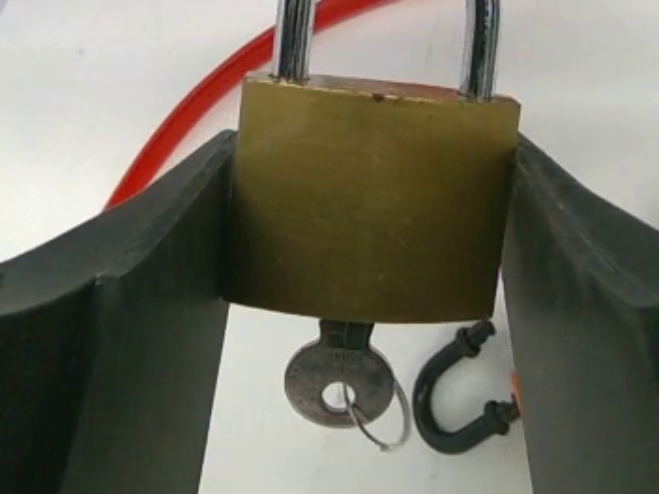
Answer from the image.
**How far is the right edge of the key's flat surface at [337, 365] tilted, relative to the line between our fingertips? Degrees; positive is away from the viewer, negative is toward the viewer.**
-1

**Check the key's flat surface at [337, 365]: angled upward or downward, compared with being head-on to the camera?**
down

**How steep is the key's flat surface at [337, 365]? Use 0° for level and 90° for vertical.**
44 degrees

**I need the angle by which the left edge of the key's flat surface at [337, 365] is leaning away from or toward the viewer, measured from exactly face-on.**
5 degrees away

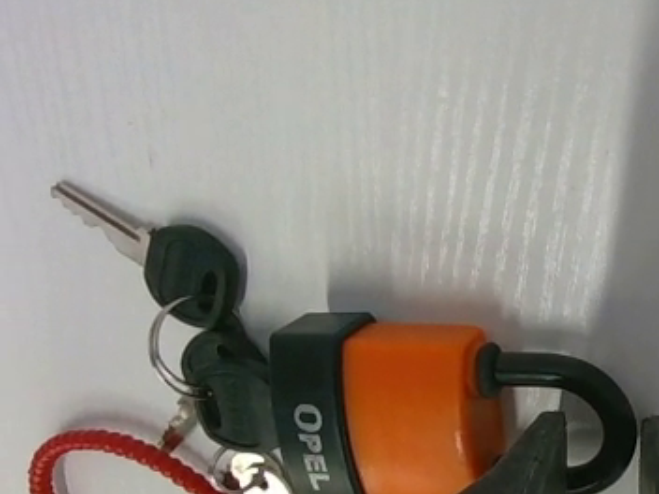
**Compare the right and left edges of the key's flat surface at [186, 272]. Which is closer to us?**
right

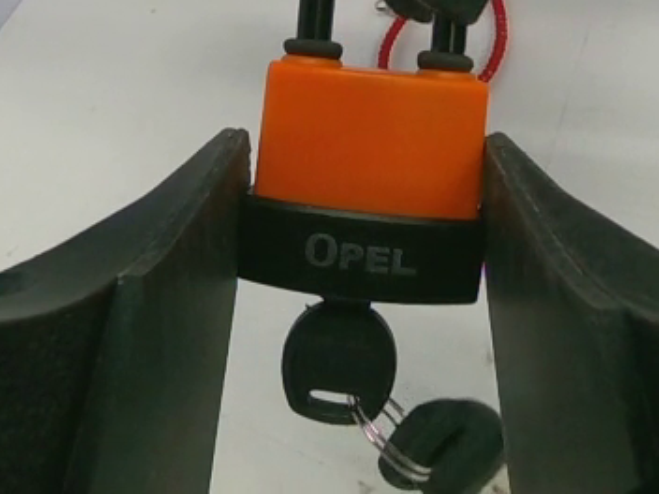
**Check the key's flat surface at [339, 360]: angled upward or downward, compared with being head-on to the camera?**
down

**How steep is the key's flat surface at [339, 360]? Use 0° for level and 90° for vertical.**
55 degrees

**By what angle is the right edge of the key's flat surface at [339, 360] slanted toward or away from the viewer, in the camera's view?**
8 degrees toward

